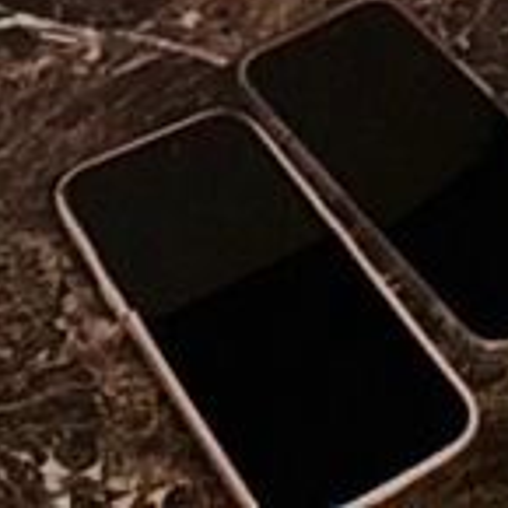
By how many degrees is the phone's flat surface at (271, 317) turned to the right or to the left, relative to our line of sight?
3° to the right
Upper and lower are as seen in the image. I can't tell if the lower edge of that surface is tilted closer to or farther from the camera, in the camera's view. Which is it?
closer to the camera
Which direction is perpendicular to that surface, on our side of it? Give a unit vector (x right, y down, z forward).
[0.04, -0.51, -0.86]
